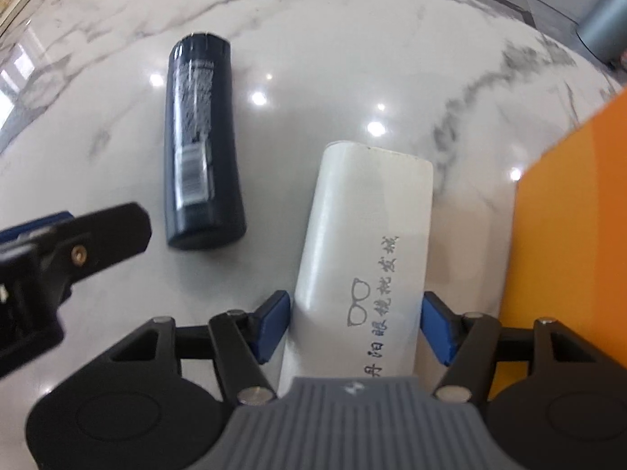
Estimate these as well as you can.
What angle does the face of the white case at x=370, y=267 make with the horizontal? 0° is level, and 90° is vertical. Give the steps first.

Normal (right, down, forward): (-0.03, -0.26, -0.96)
Up: (0.08, -0.27, -0.96)
Result: 6°.

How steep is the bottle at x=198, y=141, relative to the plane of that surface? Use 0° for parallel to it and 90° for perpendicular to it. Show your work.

Ends: lower x=204, y=249; upper x=204, y=33
Axis, upper to lower (right, down, forward): (0.18, 0.95, -0.27)
Other normal: (-0.03, -0.26, -0.96)
Result: 0°.

